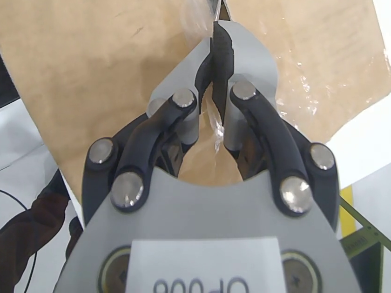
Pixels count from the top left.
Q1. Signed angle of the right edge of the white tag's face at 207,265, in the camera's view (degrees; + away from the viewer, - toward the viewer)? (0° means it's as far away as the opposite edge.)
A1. -1

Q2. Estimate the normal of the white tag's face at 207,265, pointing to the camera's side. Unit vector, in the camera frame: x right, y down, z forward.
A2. x=-0.05, y=-0.46, z=-0.88

